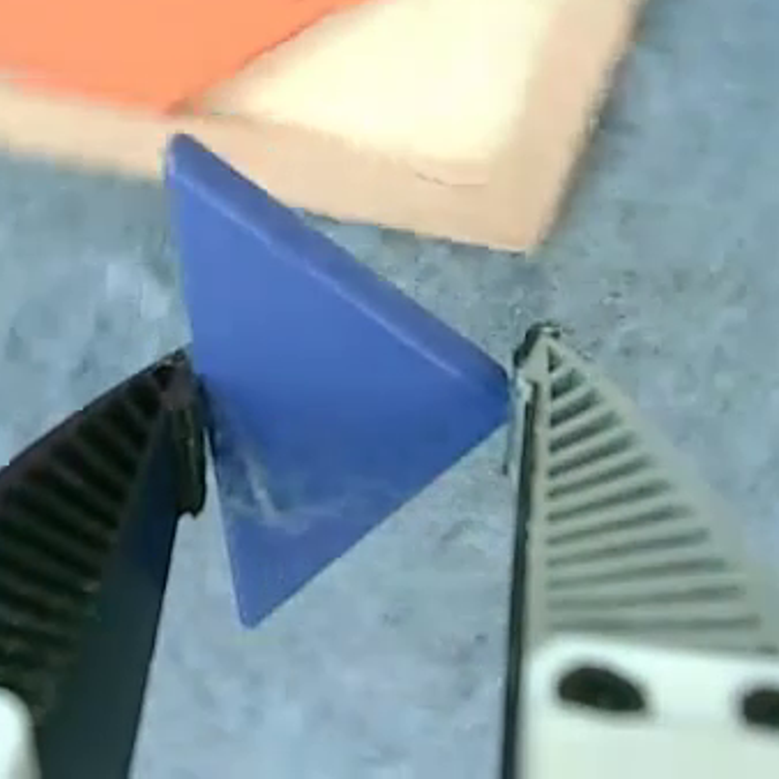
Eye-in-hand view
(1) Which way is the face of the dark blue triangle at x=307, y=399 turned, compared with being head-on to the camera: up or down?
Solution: down
